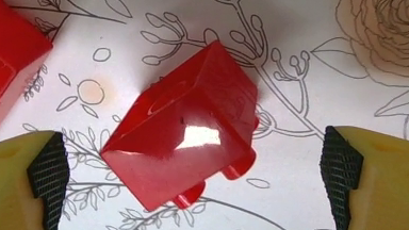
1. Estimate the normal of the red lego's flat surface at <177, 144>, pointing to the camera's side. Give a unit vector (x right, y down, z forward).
x=-0.16, y=0.45, z=-0.88
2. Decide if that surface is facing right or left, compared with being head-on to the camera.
Left.
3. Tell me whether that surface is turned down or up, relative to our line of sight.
Down.
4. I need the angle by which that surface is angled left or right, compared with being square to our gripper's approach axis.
Left by 11 degrees.
